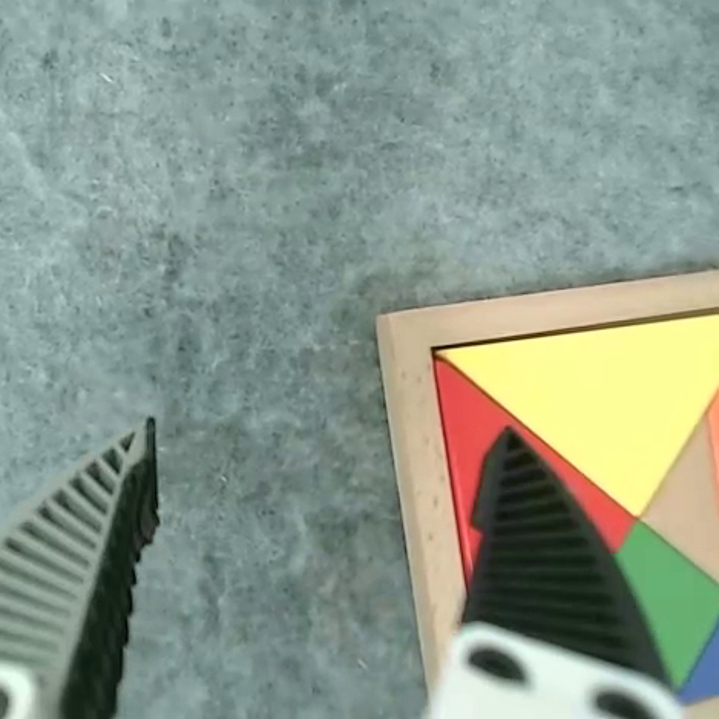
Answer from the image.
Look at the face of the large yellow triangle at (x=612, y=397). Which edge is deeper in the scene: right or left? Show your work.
Normal (right, down, forward): (0.38, -0.05, -0.92)
Result: the right edge

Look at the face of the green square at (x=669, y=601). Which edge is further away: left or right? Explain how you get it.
Normal (right, down, forward): (0.38, -0.05, -0.93)
Result: the right edge

